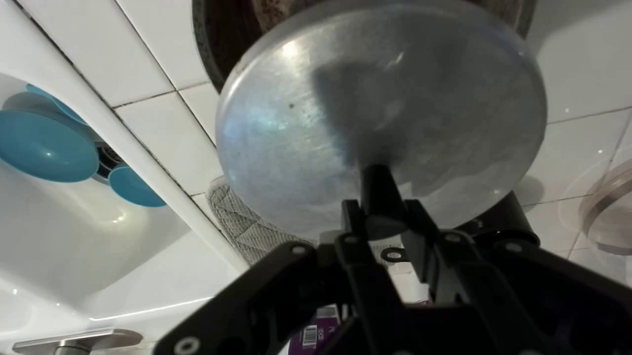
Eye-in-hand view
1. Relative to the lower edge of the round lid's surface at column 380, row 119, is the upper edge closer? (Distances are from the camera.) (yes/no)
yes
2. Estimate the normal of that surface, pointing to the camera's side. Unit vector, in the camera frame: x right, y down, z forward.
x=-0.03, y=0.73, z=-0.69
